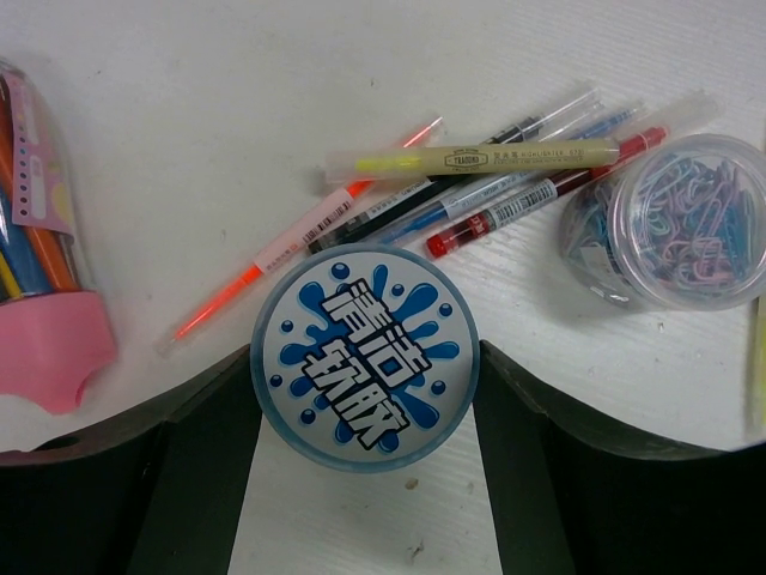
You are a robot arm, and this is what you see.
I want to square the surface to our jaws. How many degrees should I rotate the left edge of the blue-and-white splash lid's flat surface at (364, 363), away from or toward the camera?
turn it away from the camera by 4°
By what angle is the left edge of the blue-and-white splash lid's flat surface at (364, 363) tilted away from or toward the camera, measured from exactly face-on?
toward by 1°
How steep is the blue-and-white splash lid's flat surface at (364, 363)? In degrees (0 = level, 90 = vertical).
3°
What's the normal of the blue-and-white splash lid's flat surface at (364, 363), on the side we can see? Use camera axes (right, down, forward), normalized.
x=0.06, y=-0.12, z=-0.99
